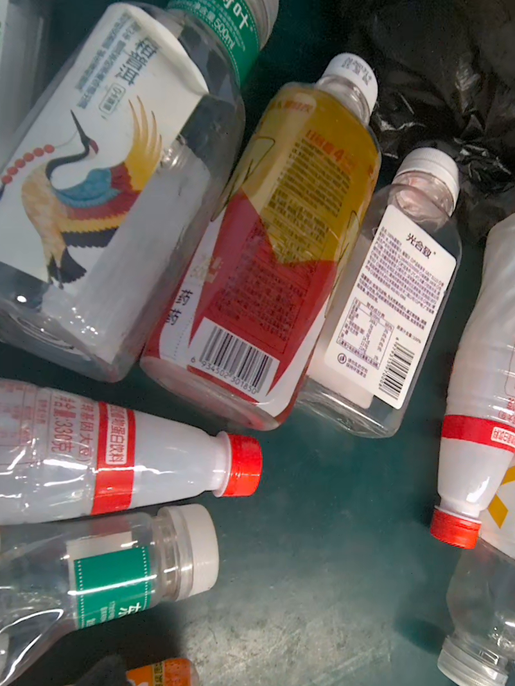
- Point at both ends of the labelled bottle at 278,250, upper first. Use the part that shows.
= 361,59 and 208,410
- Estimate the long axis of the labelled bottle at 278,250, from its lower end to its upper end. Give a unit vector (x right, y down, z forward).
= (0.40, -0.87, 0.28)
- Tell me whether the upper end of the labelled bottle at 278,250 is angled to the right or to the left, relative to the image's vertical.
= Right.
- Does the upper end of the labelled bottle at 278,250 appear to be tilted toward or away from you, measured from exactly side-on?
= Away.
